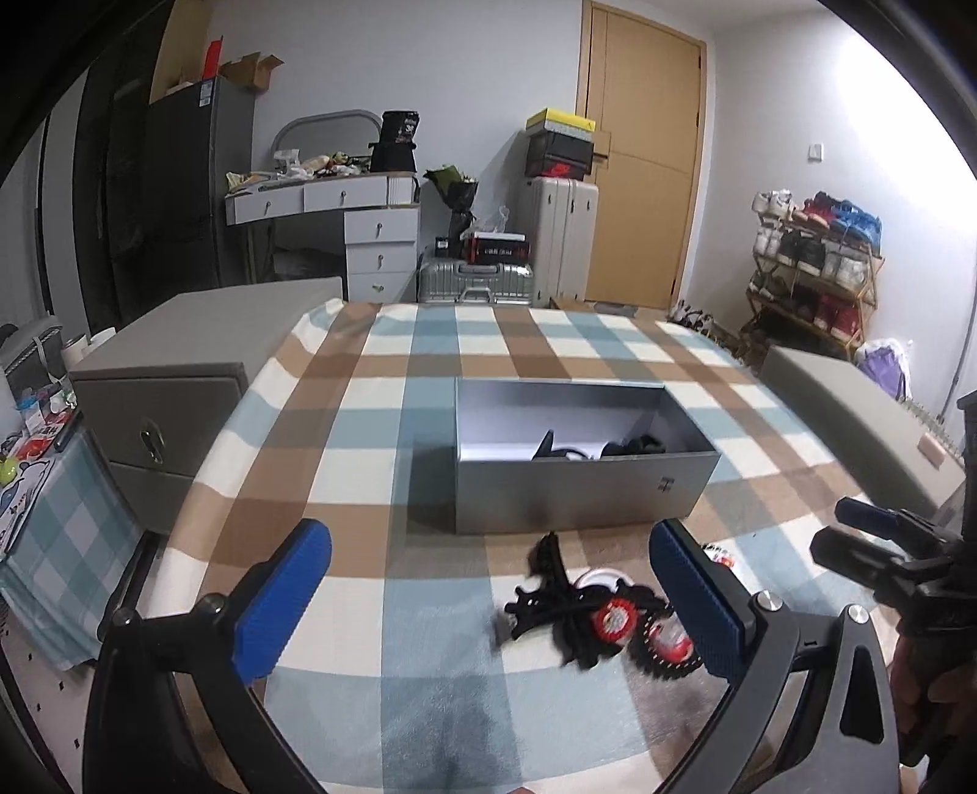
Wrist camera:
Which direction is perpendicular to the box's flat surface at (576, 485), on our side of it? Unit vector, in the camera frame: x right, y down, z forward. [0.09, 0.50, -0.86]
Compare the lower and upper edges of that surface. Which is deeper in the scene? the lower edge
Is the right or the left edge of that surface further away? the right edge
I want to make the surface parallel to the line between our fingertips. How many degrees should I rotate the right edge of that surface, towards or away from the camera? turn it 5° towards the camera
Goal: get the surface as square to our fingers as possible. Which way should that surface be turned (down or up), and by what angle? turn it 18° up
